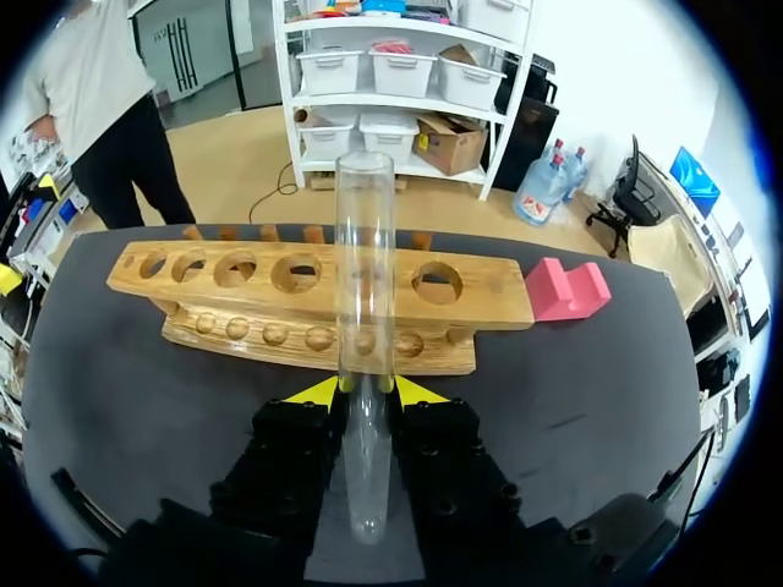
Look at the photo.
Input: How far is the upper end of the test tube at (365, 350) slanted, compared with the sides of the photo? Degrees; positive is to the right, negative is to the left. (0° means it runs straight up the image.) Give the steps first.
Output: Ends: upper (364, 152); lower (371, 543)
Result: -1
